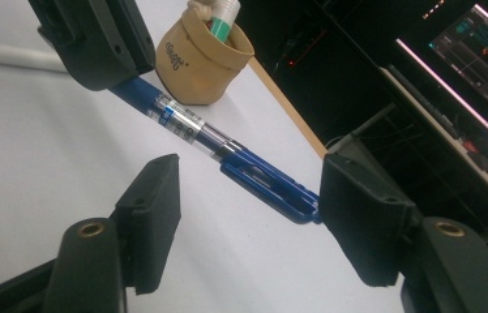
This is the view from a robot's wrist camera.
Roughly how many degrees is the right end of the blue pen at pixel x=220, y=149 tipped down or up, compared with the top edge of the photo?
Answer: down by 36 deg
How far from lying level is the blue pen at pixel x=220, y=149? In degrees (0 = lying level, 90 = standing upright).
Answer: 7 deg
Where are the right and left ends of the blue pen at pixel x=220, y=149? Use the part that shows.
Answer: x=320, y=221 and x=119, y=76
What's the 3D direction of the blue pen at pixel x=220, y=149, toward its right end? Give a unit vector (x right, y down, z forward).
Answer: (0.81, 0.59, 0.07)
